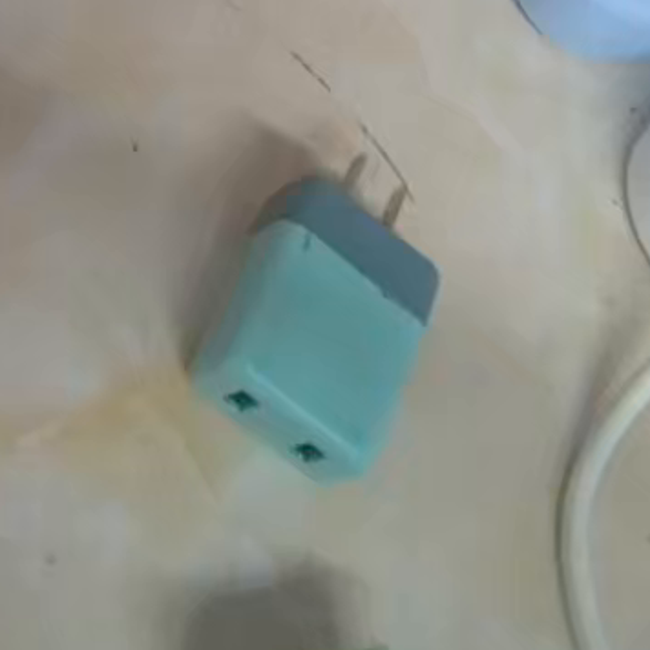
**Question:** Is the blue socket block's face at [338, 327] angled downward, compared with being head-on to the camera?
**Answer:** no

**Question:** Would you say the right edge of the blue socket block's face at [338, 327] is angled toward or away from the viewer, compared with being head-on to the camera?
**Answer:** away from the viewer

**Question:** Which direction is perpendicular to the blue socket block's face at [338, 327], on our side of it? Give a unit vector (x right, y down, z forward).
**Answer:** [0.44, -0.13, -0.89]

